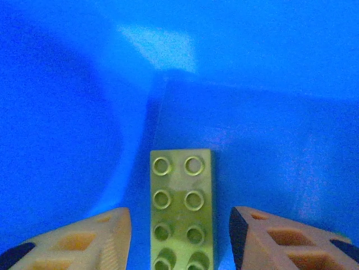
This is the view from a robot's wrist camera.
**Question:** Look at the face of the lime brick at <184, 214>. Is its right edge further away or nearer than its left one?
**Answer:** nearer

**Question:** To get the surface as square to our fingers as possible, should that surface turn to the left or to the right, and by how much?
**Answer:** turn it 17 degrees right

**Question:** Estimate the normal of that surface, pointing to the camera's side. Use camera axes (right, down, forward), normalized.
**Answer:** x=-0.25, y=-0.12, z=-0.96

